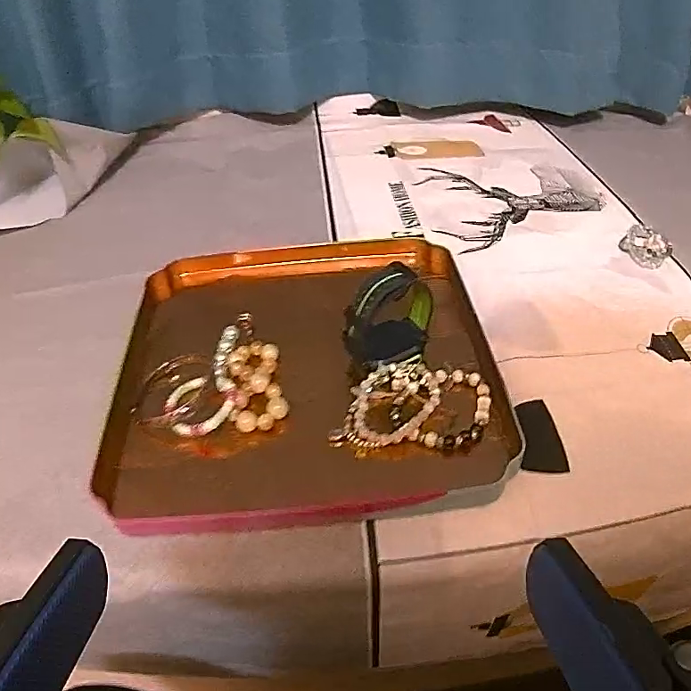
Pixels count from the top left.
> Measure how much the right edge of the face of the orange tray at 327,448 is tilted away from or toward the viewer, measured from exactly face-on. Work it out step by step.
Normal (right, down, forward): (-0.07, -0.74, -0.67)
Result: Toward by 6°.
